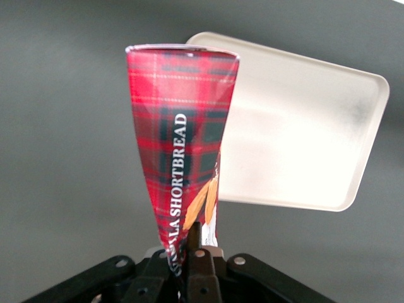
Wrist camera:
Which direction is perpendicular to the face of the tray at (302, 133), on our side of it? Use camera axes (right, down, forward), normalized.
[0.14, 0.21, -0.97]
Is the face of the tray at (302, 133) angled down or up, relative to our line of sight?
down
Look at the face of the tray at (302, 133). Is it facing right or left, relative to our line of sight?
right
